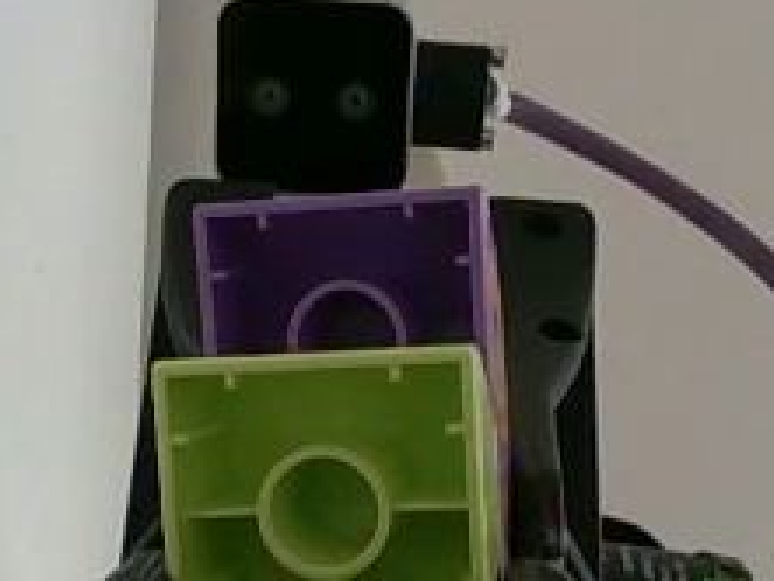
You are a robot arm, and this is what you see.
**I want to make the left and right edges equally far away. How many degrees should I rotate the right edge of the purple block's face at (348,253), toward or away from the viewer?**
Turn it 11° away from the viewer

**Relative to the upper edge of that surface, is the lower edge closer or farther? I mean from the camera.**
Farther

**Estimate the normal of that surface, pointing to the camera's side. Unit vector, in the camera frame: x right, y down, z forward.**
(-0.16, 0.22, -0.96)

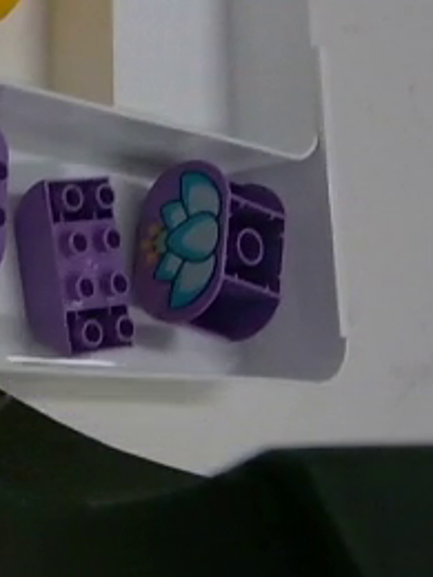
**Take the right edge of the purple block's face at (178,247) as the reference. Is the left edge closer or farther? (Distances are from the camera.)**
Farther

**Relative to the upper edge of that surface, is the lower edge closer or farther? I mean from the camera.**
Closer

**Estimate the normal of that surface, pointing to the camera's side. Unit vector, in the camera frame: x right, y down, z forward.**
(-0.58, -0.24, -0.78)

